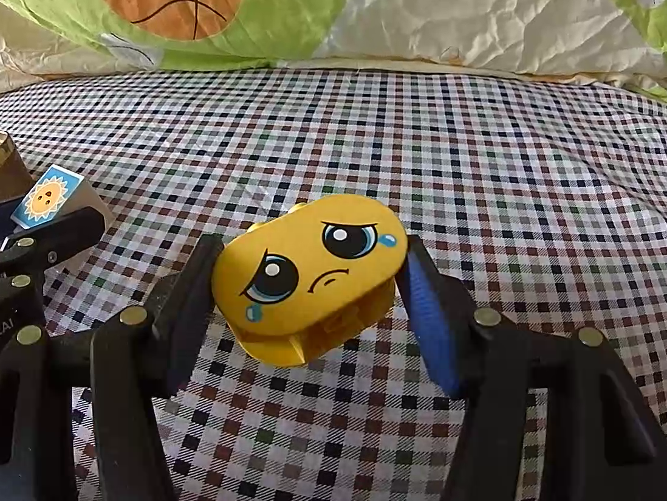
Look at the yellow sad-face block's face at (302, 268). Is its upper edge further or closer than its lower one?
Further.
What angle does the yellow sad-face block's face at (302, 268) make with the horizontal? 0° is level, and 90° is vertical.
2 degrees.
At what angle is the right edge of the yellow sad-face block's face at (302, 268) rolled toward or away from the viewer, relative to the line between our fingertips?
Toward by 5 degrees.
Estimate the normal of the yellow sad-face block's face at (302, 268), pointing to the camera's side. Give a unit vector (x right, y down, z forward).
(-0.03, -0.58, -0.81)
